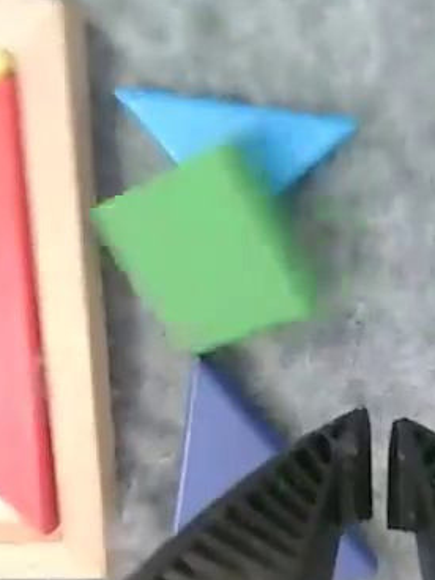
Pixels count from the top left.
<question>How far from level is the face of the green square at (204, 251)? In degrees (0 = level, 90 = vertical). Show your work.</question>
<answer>Normal (right, down, forward): x=-0.37, y=0.47, z=-0.80
Up: x=-0.22, y=0.21, z=-0.95
Result: 19 degrees.</answer>
